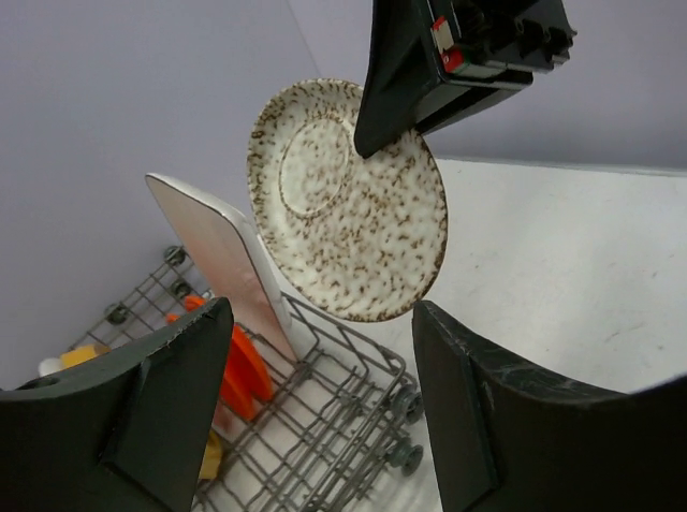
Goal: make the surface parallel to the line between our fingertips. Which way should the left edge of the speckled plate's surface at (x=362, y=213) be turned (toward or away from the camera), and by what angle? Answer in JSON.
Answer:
{"turn": "toward", "degrees": 45}
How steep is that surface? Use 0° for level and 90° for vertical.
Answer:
37°
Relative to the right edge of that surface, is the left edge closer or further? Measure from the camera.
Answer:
Further
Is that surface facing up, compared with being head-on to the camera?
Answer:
Yes
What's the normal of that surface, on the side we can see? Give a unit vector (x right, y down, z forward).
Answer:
x=-0.69, y=-0.13, z=-0.71
